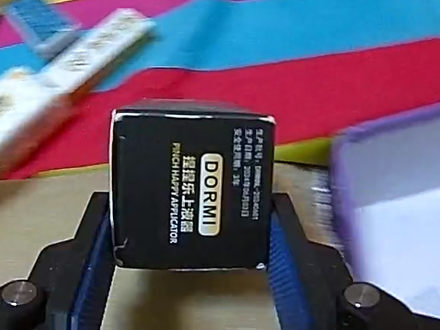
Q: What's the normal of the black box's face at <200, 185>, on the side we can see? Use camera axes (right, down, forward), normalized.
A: (0.03, 0.10, -0.99)
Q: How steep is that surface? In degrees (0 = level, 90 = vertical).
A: 37 degrees
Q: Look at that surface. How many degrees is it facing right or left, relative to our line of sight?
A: 0 degrees
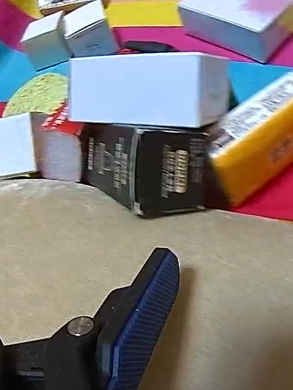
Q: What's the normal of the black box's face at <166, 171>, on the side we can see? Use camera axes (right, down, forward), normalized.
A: (0.38, 0.18, -0.91)
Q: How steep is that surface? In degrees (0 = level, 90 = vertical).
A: 57 degrees
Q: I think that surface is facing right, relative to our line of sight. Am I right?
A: yes
